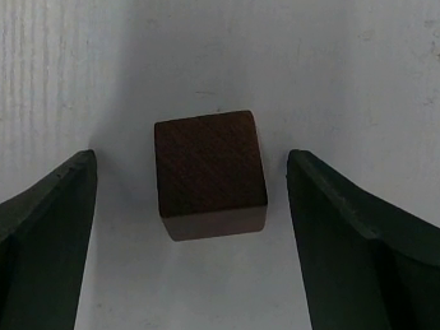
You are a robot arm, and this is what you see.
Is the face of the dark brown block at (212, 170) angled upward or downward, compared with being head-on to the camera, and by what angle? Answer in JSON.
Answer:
{"direction": "up", "degrees": 10}
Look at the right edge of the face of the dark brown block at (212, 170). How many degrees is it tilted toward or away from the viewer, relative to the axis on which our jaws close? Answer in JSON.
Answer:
{"direction": "toward", "degrees": 4}
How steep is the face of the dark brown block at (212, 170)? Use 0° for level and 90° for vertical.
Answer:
34 degrees
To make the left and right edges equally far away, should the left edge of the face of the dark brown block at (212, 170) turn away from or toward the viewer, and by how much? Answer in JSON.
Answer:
{"turn": "toward", "degrees": 3}
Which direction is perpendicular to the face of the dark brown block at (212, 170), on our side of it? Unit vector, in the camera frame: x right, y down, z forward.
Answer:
[-0.04, -0.18, -0.98]
